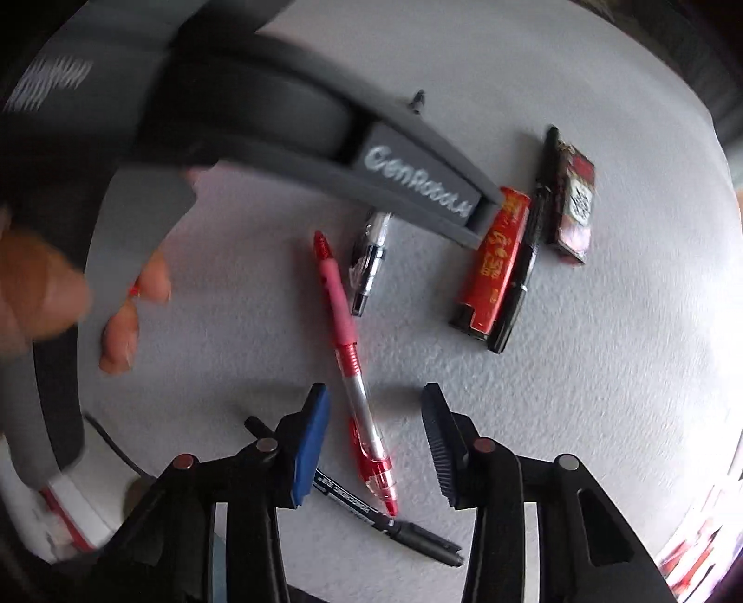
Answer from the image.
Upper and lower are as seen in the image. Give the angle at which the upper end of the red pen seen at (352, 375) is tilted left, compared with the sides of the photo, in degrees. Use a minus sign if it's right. 13
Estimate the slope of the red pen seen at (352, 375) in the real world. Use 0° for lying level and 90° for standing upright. 2 degrees
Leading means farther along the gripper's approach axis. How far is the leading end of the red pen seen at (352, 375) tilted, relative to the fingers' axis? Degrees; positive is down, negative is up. -71
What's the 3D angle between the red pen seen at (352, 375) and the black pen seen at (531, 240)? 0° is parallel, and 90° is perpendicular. 37 degrees
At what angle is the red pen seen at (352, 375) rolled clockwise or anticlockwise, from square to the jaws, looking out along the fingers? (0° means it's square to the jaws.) anticlockwise by 13 degrees
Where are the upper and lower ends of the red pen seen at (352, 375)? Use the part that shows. (323, 229) and (388, 517)
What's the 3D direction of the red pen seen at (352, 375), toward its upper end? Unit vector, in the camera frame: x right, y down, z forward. [-0.21, -0.97, 0.12]
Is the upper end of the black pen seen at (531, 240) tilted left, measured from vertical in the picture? no
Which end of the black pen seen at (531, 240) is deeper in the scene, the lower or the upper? the upper end
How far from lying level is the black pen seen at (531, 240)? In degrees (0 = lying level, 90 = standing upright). 0 degrees
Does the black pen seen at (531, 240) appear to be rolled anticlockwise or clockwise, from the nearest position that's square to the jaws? clockwise
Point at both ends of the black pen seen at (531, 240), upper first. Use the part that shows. (554, 126) and (493, 352)
